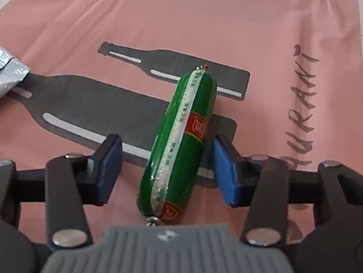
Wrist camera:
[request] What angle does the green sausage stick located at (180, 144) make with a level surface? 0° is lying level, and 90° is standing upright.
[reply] 6°
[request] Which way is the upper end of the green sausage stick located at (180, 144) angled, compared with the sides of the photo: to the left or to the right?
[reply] right
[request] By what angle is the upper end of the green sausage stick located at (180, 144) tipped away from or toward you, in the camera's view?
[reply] 25° away
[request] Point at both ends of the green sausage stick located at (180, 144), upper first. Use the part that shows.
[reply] (204, 65) and (154, 221)
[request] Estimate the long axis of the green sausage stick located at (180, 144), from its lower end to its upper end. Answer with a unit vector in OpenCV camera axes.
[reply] [0.28, -0.86, 0.42]
